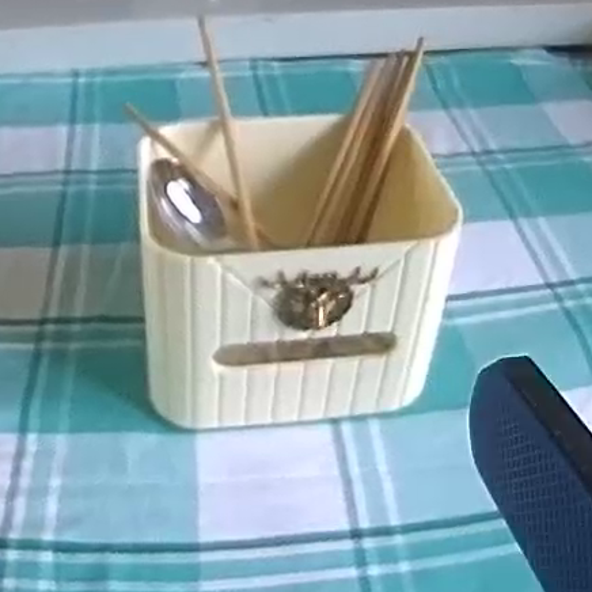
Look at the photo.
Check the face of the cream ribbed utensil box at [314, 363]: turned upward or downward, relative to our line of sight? down
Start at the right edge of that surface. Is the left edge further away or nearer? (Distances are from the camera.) nearer
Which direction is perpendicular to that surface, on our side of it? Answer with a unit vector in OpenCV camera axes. (0.18, 0.66, -0.73)
